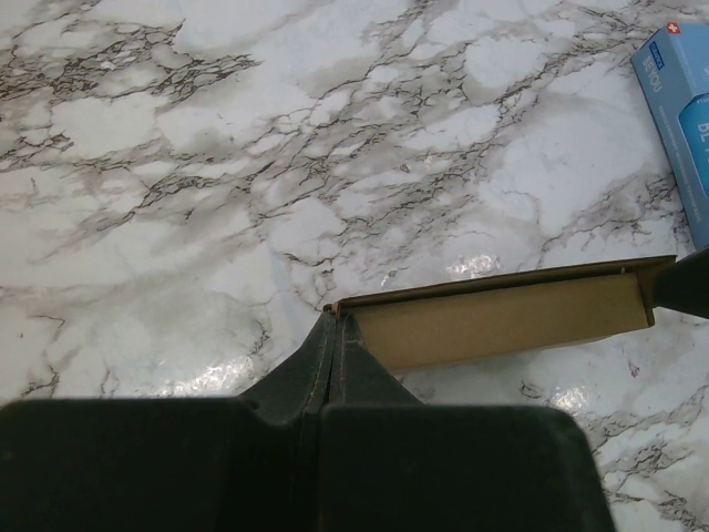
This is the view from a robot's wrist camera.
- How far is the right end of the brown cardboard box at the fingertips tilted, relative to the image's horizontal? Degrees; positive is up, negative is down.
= 9
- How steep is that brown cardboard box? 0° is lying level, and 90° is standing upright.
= 1 degree
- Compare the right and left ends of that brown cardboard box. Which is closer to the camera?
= The left end
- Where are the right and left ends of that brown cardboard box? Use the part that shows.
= <682, 285> and <329, 341>
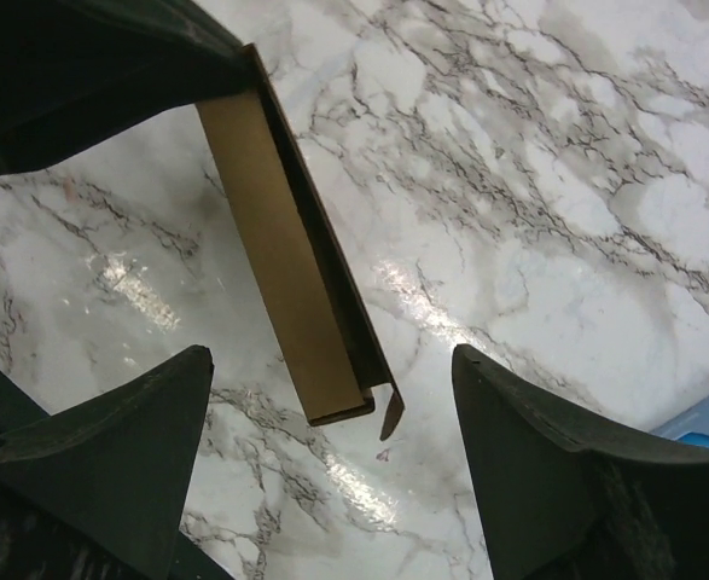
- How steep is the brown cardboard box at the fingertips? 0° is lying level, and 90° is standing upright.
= 2 degrees
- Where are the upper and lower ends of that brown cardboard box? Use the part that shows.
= <218, 56> and <365, 446>
